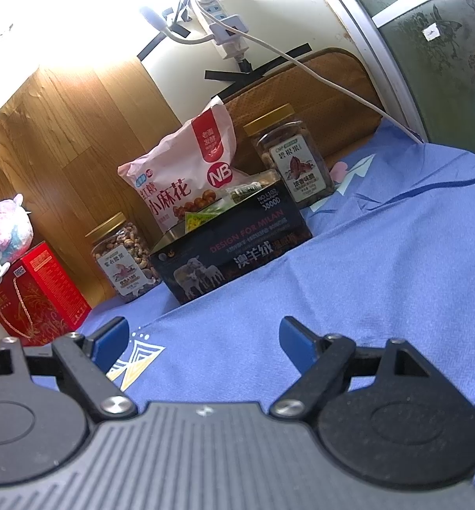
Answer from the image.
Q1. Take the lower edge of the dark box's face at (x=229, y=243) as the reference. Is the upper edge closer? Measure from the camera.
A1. yes

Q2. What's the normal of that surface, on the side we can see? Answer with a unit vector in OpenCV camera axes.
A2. [-0.02, 0.38, -0.92]

